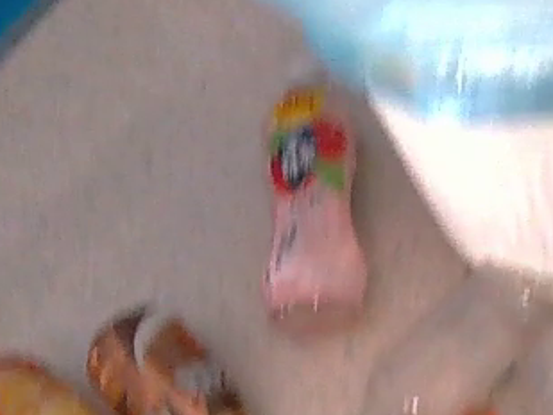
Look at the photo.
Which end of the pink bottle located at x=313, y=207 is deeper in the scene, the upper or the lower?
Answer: upper
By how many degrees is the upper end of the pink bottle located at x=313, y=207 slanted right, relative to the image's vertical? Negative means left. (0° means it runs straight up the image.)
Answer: -2
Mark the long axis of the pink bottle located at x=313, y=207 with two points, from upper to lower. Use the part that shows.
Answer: x=309, y=84 and x=317, y=330
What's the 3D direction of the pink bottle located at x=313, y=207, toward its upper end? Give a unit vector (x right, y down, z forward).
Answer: [0.00, -0.85, 0.53]
